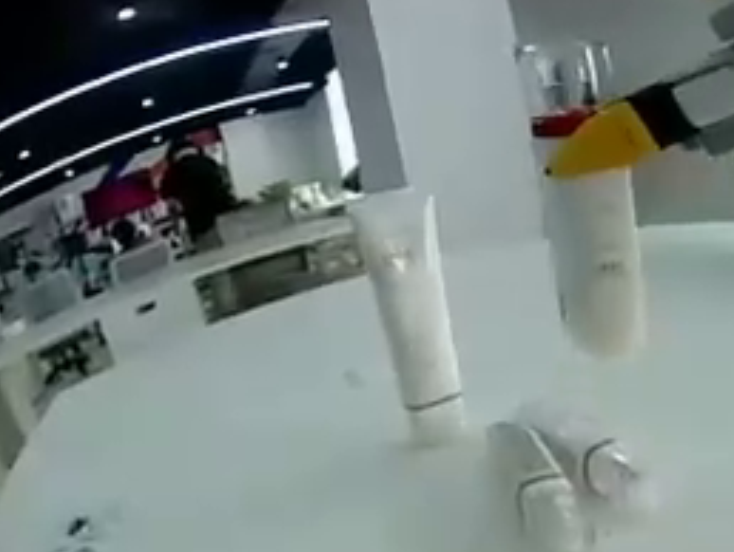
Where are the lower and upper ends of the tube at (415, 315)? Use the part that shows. (443, 441) and (386, 191)
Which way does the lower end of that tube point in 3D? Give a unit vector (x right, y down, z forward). (0.24, 0.96, 0.16)
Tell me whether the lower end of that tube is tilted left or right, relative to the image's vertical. Right
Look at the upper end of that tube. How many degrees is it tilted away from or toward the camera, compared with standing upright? 1° away
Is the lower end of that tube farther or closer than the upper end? Farther
